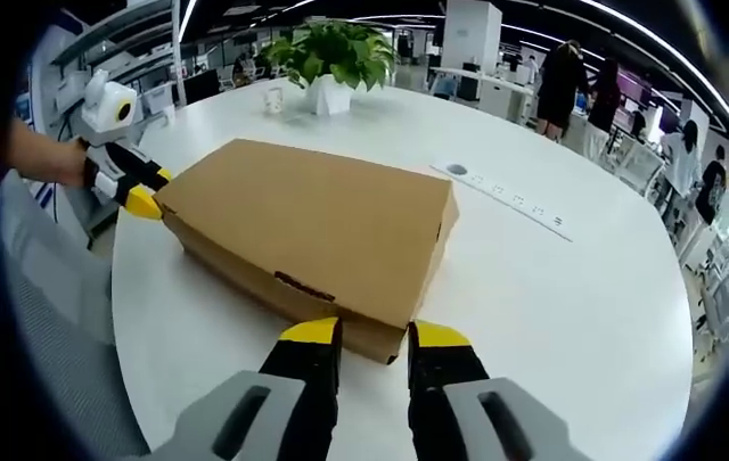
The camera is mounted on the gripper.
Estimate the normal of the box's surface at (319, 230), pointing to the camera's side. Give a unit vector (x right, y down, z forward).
[-0.02, -0.71, -0.71]

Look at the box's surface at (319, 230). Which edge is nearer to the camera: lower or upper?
lower

